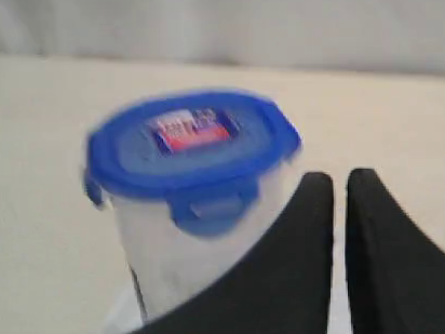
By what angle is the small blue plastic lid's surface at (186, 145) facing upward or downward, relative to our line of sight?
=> 59° up
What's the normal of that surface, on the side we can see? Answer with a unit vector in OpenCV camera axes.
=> (-0.05, -0.83, -0.56)
